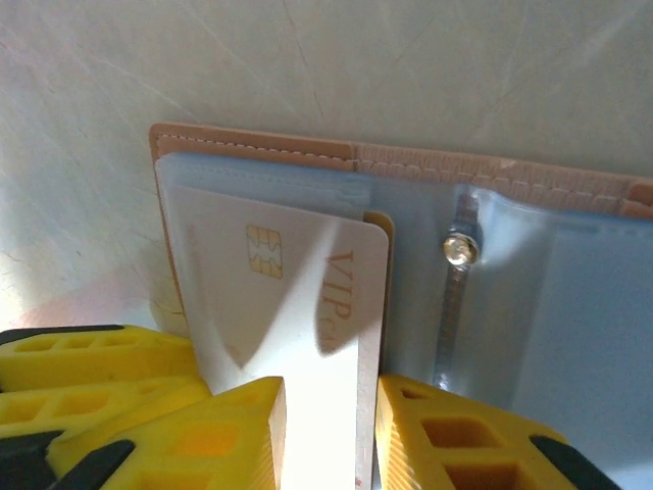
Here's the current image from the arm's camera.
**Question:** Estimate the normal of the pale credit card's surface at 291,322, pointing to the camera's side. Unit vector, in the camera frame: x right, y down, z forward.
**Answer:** x=-0.48, y=0.37, z=-0.80

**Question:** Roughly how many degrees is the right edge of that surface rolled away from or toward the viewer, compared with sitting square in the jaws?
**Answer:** 29° toward

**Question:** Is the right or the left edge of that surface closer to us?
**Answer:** Right

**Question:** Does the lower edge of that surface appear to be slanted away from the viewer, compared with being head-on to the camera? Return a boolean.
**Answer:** True

